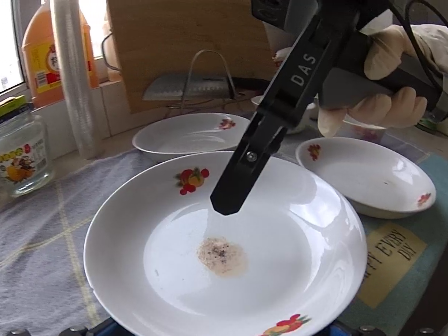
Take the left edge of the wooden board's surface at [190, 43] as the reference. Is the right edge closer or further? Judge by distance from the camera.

Further

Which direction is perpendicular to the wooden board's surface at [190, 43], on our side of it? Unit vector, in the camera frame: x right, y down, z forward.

x=0.56, y=0.03, z=-0.83

